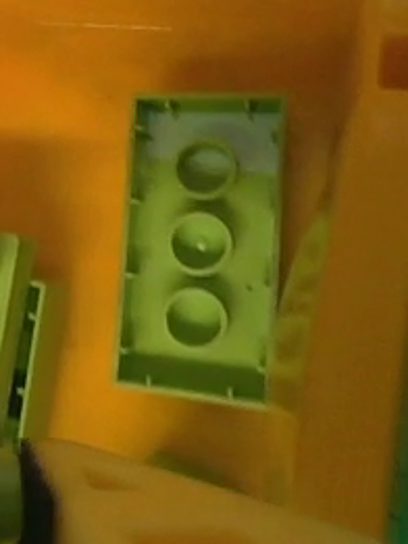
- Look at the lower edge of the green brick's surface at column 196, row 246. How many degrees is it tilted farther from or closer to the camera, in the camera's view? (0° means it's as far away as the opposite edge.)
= Closer to the camera by 3 degrees
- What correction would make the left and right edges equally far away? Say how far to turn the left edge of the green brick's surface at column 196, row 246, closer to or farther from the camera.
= Turn it closer to the camera by 7 degrees
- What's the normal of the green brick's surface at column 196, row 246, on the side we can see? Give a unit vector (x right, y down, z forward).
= [-0.12, -0.02, -0.99]
